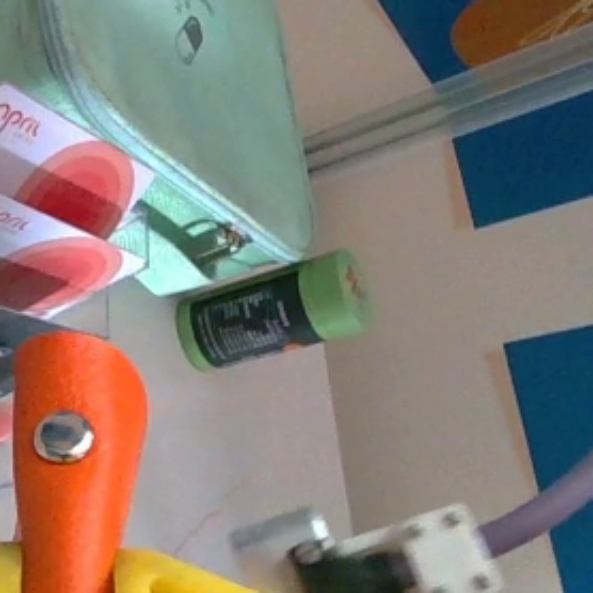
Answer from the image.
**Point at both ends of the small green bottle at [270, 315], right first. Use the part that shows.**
[364, 287] and [181, 341]

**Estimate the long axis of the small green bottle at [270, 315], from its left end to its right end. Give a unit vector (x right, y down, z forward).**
x=0.91, y=-0.28, z=-0.31

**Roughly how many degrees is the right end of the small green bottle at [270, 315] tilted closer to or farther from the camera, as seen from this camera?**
Closer by 20°.

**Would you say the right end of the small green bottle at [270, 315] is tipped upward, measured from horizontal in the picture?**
Yes.

